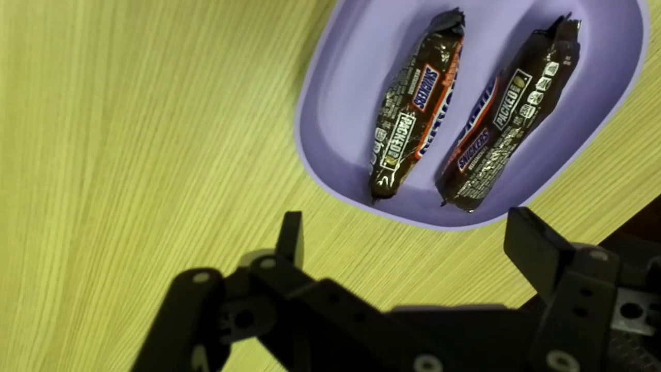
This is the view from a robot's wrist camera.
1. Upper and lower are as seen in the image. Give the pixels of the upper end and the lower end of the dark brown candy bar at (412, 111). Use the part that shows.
(456, 8) and (373, 202)
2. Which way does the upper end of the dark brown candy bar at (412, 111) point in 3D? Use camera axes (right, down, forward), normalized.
[0.25, -0.77, -0.59]
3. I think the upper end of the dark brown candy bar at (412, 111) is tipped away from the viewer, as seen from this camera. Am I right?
no
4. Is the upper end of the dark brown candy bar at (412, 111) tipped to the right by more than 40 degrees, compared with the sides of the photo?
no
